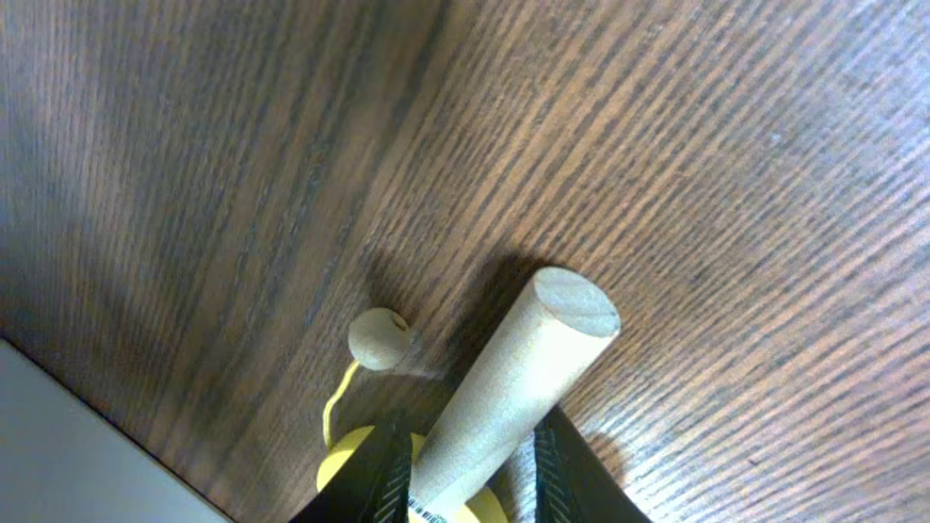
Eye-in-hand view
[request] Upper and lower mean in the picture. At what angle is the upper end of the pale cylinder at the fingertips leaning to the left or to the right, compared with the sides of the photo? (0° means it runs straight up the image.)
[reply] to the right by 37°
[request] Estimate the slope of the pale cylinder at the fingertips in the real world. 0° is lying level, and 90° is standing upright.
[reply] 0°
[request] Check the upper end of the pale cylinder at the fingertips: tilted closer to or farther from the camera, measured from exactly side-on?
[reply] closer to the camera
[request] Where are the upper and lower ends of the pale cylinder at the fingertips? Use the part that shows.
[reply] <590, 282> and <421, 505>
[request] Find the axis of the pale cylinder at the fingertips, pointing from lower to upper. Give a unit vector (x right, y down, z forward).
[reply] [0.42, -0.76, -0.50]
